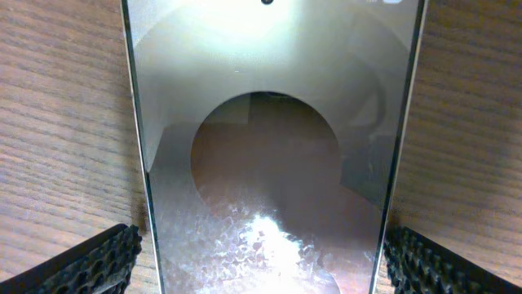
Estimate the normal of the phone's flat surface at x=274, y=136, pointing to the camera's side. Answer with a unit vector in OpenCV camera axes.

(-0.06, 0.30, -0.95)

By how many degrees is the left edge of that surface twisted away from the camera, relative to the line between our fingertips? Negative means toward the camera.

3

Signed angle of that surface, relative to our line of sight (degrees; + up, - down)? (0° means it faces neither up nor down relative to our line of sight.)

-15

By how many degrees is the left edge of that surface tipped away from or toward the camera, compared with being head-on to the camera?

1° away

